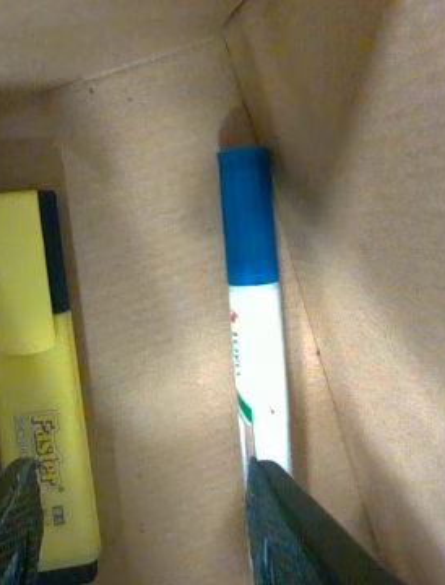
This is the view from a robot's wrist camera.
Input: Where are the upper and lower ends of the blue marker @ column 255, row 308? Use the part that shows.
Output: column 242, row 148 and column 267, row 473
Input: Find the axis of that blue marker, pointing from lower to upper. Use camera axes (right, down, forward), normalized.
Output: x=-0.08, y=-0.98, z=-0.19
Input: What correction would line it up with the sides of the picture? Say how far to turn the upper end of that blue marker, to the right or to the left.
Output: Turn it right by 4 degrees
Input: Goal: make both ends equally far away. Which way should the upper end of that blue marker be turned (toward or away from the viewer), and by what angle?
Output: Turn it away from the viewer by 14 degrees
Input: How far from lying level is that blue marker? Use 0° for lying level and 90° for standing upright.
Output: 1 degree
